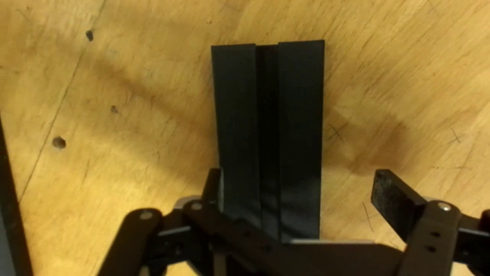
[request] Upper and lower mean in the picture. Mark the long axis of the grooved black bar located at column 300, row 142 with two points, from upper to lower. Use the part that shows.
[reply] column 301, row 41 and column 299, row 243
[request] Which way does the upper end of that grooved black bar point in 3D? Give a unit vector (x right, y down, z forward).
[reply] x=-0.04, y=-0.96, z=-0.26
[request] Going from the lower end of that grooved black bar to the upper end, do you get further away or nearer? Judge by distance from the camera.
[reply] nearer
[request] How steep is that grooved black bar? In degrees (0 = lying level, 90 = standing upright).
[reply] 0°
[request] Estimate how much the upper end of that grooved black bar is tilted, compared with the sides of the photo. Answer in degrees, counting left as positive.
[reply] -1
